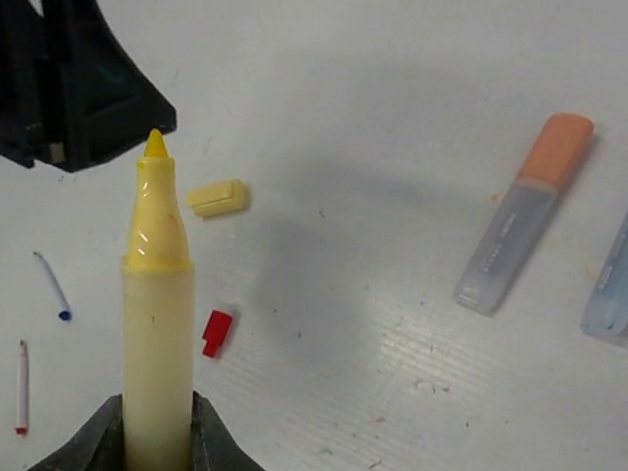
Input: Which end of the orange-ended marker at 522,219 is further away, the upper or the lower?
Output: the upper end
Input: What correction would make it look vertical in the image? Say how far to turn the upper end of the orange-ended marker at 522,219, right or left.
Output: turn it 28 degrees left
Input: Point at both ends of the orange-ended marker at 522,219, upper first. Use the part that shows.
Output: 578,116 and 474,310
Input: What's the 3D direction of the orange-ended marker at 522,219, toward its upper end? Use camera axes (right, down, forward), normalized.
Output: x=0.42, y=-0.90, z=0.11
